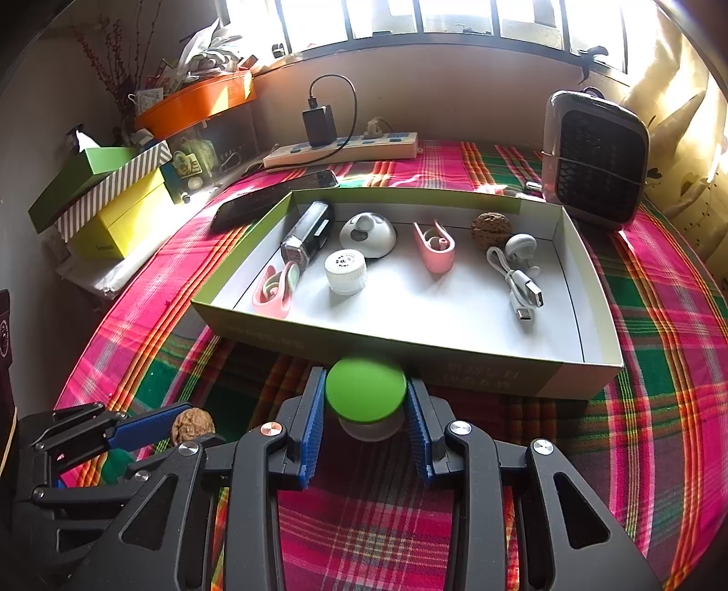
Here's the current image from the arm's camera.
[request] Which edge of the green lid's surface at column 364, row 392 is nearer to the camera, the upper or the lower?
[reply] the lower edge
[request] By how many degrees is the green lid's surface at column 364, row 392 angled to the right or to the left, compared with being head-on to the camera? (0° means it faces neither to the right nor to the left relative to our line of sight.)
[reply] 8° to the left
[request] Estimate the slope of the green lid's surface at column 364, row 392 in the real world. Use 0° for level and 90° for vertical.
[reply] 2°
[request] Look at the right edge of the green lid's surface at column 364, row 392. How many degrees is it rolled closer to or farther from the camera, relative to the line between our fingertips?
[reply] 8° closer to the camera
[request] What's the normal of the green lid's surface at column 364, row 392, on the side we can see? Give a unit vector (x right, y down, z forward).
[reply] (-0.13, -0.70, -0.70)
